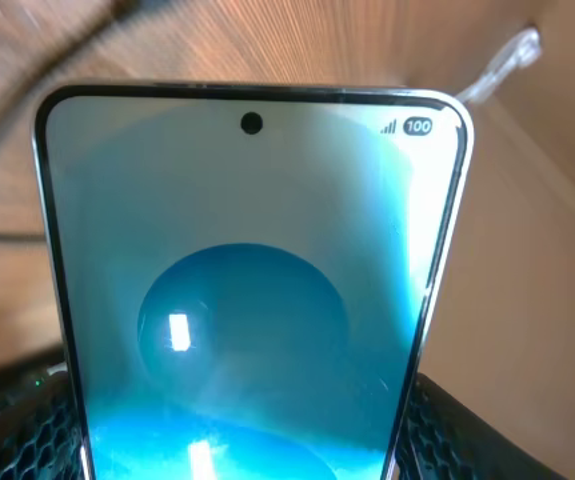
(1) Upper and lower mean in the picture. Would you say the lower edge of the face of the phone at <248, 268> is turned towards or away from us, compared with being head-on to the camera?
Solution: Away
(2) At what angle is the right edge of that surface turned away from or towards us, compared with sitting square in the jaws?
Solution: 0°
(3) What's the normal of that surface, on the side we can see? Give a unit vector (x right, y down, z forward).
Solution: (0.09, 0.34, -0.94)
